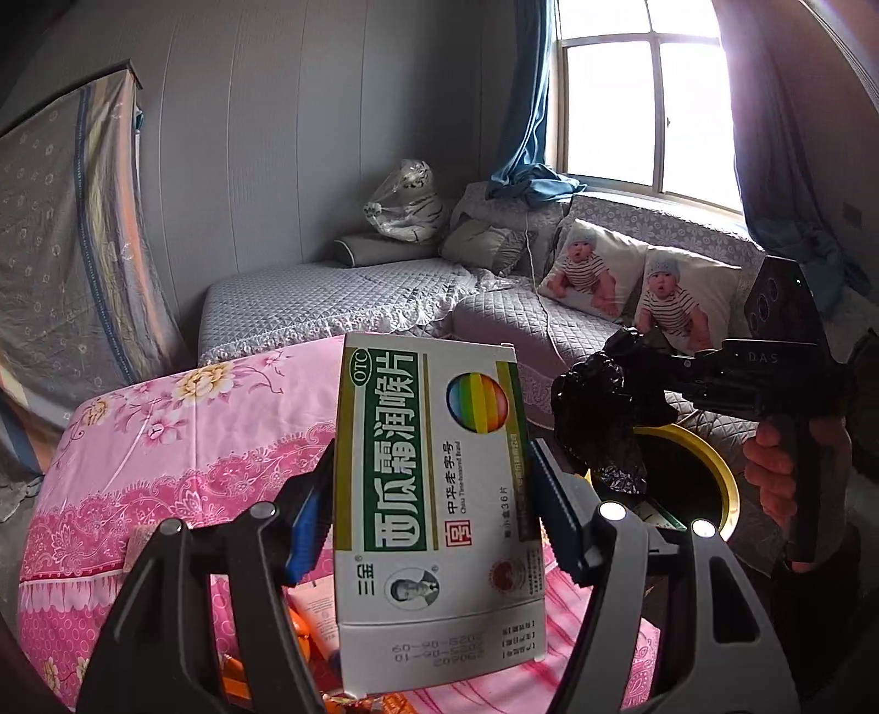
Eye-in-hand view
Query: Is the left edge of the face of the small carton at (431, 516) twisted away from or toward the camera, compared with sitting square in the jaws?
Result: toward
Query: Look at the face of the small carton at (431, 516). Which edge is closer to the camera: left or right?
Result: left
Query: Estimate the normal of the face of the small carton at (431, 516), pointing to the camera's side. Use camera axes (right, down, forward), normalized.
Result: x=0.29, y=-0.50, z=-0.82
